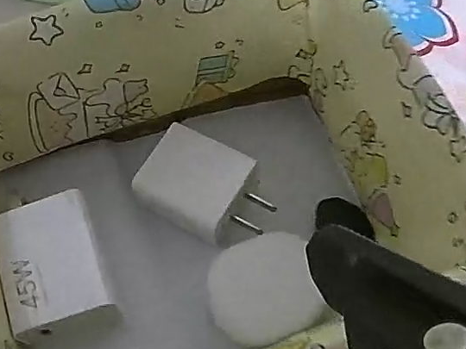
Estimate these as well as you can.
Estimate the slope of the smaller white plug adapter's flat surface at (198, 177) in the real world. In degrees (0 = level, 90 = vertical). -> 11 deg.
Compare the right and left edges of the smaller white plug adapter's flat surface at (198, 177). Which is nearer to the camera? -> Right.
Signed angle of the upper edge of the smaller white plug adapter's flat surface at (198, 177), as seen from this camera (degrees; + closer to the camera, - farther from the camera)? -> -25
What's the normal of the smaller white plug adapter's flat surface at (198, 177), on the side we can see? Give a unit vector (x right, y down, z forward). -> [-0.10, -0.43, -0.90]
